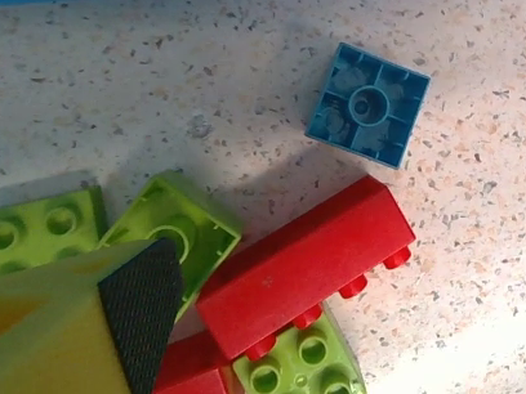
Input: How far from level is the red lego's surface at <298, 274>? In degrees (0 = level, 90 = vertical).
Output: 1°
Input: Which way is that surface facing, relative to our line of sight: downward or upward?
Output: downward
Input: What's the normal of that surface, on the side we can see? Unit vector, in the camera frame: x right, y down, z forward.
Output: (-0.05, 0.14, -0.99)
